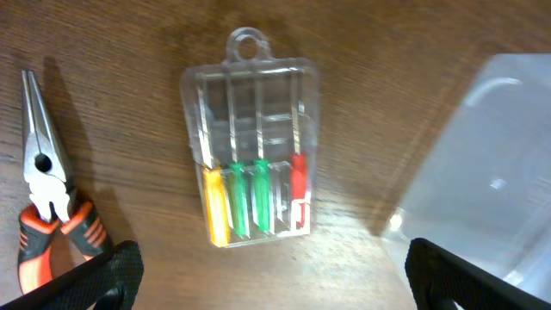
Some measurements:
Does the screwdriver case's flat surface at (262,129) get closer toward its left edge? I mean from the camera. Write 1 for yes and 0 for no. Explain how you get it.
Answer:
Normal (right, down, forward): [0.20, 0.38, -0.90]
Result: 1
